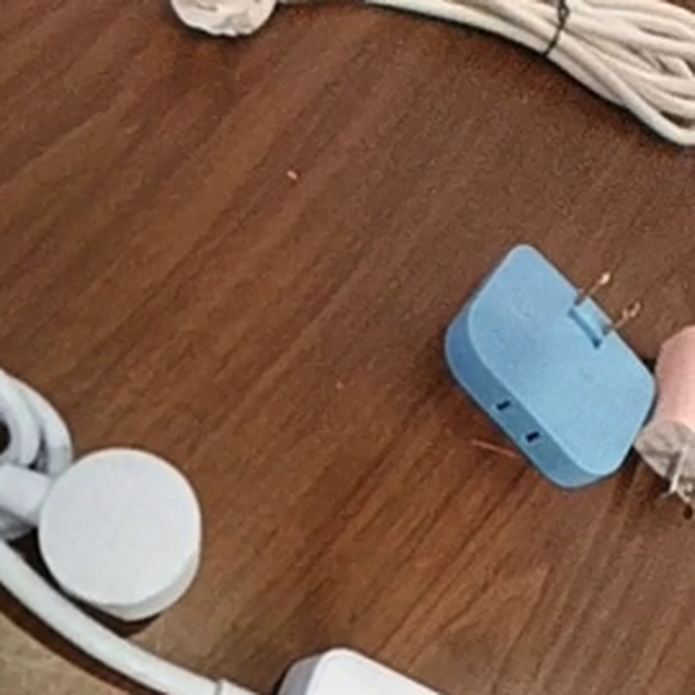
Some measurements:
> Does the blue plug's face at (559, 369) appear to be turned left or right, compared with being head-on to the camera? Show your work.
Normal (right, down, forward): [0.37, -0.41, -0.83]
Result: Right.
